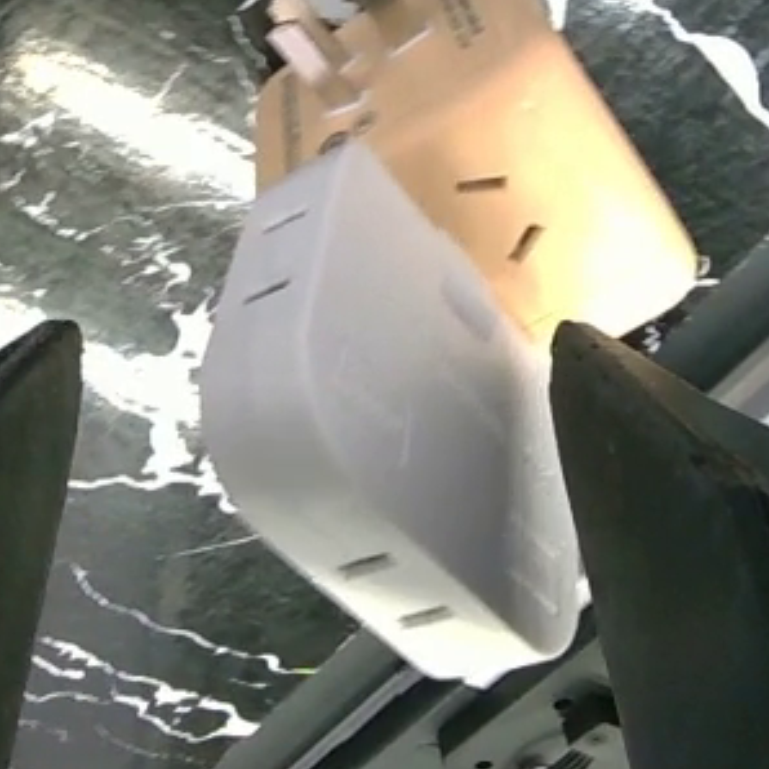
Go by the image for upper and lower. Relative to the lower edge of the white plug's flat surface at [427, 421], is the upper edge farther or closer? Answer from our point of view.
Farther.

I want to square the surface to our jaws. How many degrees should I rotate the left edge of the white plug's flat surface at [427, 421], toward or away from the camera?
Turn it 49 deg away from the camera.

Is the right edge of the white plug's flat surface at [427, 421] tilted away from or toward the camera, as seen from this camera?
Away.

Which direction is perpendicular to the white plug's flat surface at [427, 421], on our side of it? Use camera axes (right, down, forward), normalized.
[0.78, -0.26, -0.56]

